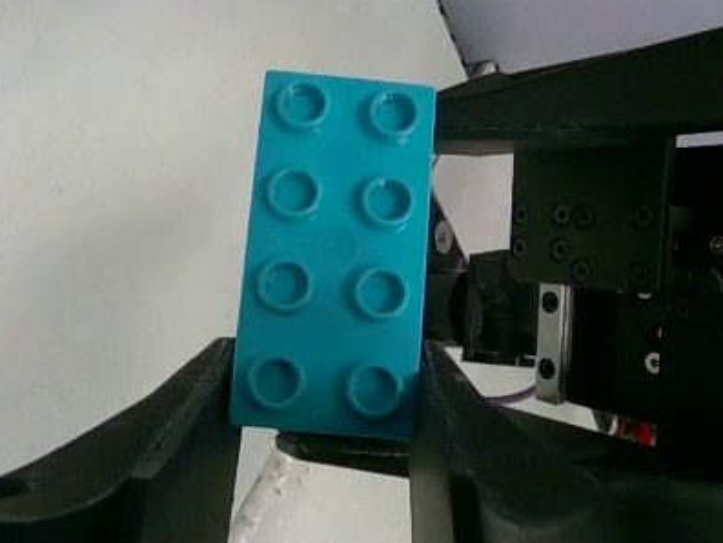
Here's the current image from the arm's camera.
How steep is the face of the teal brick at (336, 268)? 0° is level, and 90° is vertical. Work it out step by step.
Normal (right, down, forward): (0.00, -0.17, -0.98)
Up: (0.81, 0.00, -0.59)
Result: 54 deg
